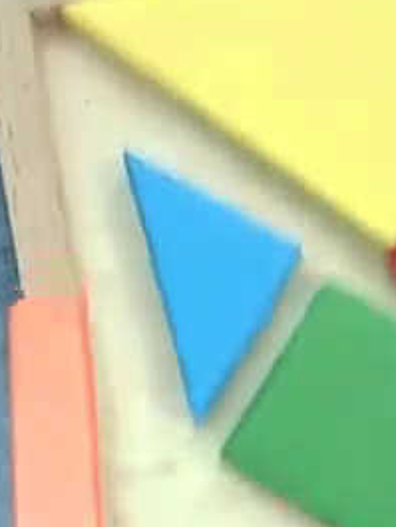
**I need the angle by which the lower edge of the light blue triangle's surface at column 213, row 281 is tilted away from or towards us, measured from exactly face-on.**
towards by 2°

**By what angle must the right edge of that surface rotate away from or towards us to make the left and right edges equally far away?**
turn it away from us by 2°

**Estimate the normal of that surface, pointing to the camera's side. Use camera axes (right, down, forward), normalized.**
(-0.05, -0.06, -1.00)

